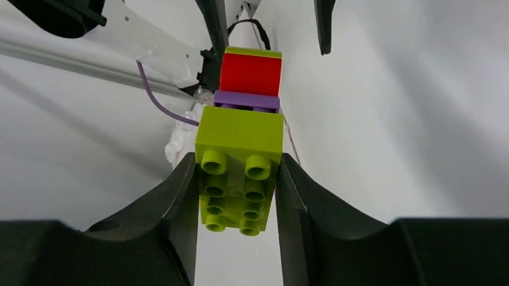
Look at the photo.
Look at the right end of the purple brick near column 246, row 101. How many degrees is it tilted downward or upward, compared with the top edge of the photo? Down by 7°
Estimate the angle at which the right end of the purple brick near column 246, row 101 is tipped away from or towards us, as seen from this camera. Towards by 7°
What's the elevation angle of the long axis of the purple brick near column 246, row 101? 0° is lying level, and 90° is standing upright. 58°
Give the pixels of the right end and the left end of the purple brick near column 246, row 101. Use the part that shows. column 279, row 105 and column 213, row 97
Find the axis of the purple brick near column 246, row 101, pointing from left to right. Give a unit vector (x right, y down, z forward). [0.99, 0.13, -0.09]
